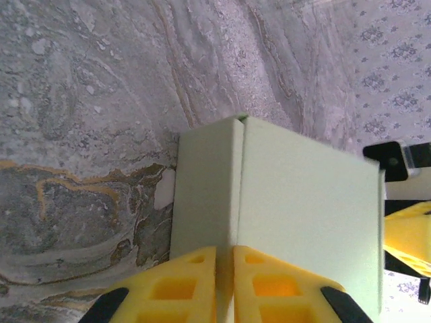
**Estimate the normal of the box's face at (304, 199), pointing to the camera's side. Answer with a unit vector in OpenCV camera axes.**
(0.63, -0.06, -0.77)

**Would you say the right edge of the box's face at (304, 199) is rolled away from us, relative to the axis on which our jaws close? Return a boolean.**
True

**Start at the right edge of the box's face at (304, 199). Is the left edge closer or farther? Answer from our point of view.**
Closer

